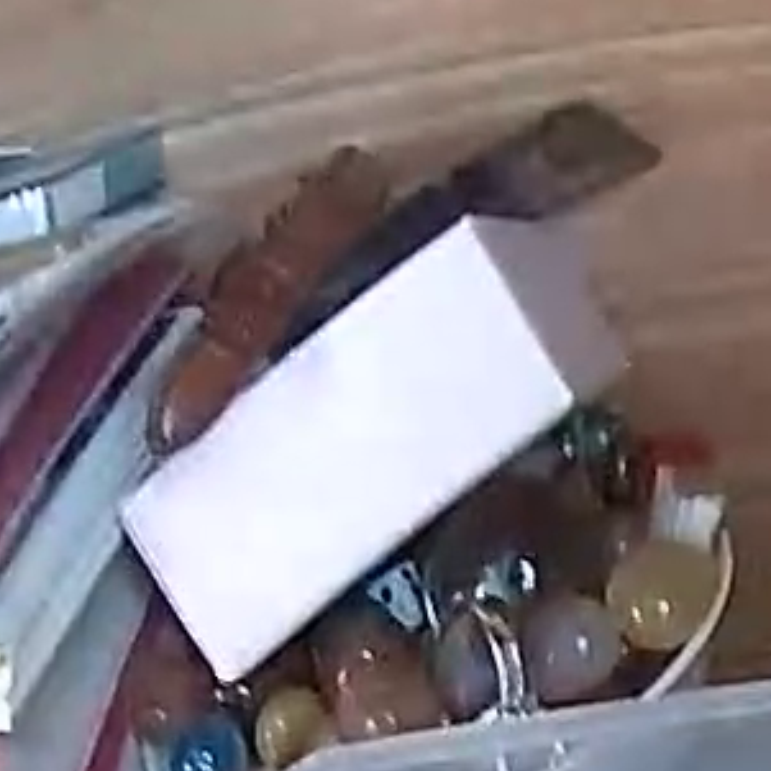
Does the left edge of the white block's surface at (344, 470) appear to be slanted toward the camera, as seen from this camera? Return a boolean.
False
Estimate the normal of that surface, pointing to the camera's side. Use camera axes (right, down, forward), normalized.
[-0.21, 0.16, -0.96]
